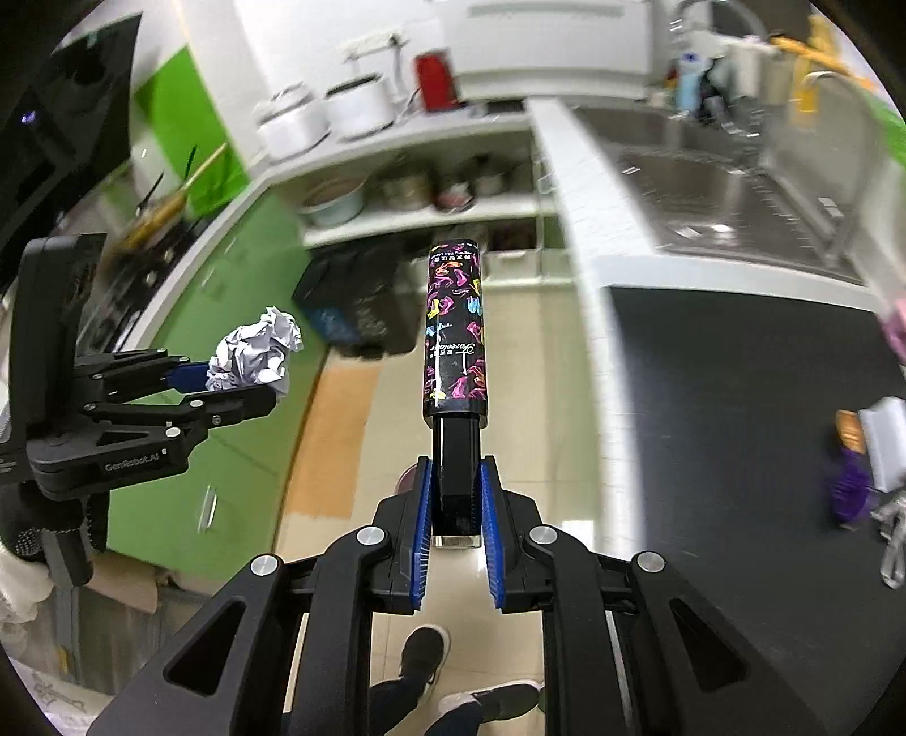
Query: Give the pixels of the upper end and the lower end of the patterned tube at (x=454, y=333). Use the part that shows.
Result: (x=455, y=239) and (x=454, y=427)
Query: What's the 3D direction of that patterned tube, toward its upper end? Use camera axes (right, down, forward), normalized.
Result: [0.01, -0.92, 0.40]
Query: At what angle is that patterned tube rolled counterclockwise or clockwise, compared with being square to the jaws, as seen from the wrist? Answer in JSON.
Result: {"direction": "none", "degrees": 0}
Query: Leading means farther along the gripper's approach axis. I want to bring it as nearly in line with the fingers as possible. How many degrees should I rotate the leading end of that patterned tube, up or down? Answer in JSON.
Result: {"turn": "down", "degrees": 54}
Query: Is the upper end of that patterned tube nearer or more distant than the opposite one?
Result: More distant
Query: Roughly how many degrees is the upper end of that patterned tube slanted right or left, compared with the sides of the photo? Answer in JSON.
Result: {"direction": "none", "degrees": 0}
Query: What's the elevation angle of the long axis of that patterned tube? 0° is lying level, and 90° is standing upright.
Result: 12°
